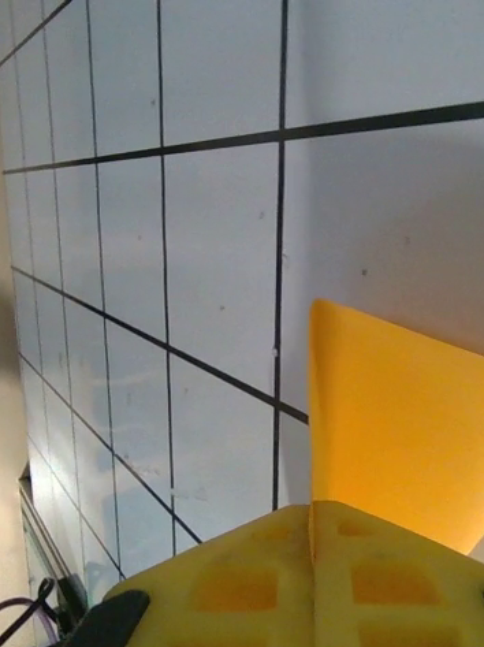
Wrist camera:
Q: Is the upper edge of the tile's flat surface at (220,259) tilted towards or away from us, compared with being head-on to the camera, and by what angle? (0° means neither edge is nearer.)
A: 6 degrees towards us
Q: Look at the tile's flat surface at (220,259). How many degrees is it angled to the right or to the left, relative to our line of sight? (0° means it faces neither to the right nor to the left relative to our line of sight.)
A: 60 degrees to the left
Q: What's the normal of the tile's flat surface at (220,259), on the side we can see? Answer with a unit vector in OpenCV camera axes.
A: x=-0.85, y=0.11, z=-0.52
